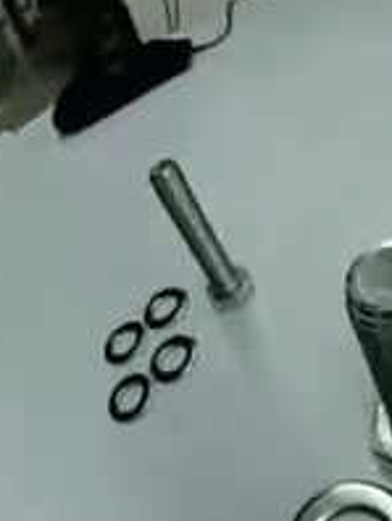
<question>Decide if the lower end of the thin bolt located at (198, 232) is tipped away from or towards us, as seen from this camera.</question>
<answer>away</answer>
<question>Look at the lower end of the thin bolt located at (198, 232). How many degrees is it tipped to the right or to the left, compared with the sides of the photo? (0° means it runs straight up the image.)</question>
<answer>right by 30 degrees</answer>
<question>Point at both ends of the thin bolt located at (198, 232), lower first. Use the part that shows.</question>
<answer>(240, 303) and (157, 162)</answer>
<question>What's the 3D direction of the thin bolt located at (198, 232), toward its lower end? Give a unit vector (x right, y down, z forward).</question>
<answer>[0.44, 0.66, 0.60]</answer>
